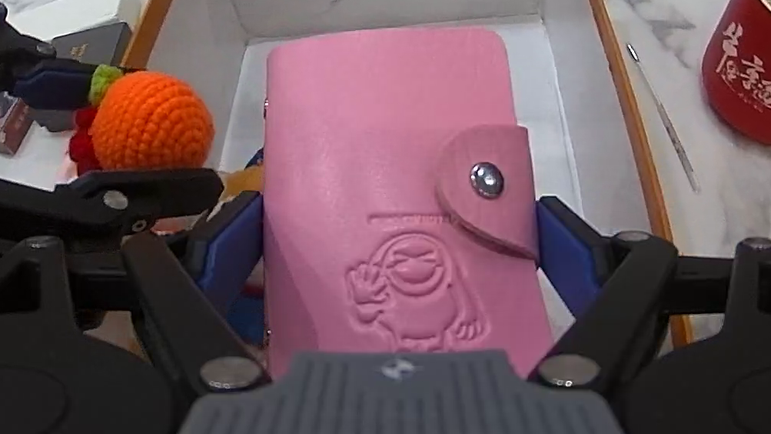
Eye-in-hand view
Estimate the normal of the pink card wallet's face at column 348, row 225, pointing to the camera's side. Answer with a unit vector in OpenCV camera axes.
(-0.07, -0.30, -0.95)
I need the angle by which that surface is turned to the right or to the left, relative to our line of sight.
Left by 8 degrees.
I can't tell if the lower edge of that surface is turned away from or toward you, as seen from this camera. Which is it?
Toward.
